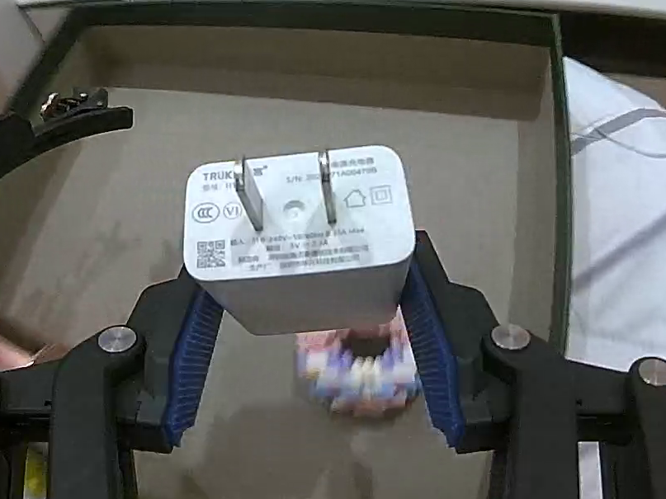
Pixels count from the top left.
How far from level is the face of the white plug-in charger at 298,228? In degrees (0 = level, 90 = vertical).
7 degrees
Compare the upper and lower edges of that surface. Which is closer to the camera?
Lower
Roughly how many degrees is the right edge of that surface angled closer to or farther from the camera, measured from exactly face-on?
7 degrees closer
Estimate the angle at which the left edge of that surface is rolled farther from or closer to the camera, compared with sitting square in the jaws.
6 degrees farther
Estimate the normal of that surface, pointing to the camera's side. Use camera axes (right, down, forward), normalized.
x=-0.06, y=-0.28, z=-0.96
